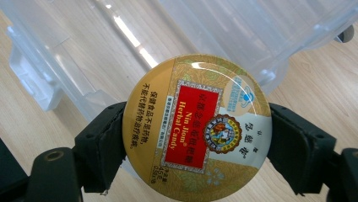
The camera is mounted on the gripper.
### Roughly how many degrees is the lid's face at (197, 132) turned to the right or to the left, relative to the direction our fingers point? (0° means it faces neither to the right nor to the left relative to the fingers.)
left by 1 deg

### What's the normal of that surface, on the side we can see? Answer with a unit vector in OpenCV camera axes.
[-0.01, 0.02, -1.00]

